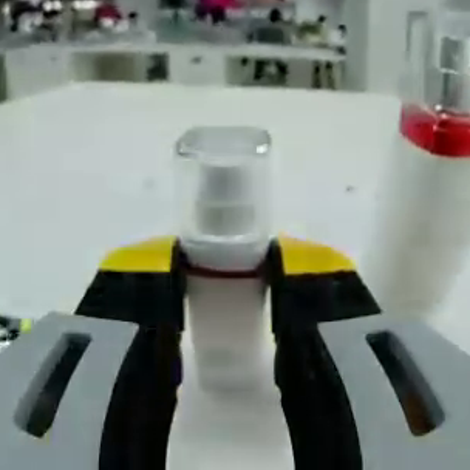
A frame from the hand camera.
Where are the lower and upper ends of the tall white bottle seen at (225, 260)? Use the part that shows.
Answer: (227, 390) and (224, 127)
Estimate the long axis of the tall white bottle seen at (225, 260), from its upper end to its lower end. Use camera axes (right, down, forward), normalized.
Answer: (0.00, 0.87, 0.50)
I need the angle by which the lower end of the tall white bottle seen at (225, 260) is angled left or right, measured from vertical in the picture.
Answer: 1 degree right
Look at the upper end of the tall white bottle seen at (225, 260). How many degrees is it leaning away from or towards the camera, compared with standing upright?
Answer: 6 degrees away
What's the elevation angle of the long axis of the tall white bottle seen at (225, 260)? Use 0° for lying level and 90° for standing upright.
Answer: 84 degrees
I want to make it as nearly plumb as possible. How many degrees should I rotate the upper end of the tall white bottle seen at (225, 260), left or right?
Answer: turn it 2 degrees right
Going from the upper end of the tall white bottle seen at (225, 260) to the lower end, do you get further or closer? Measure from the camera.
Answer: further
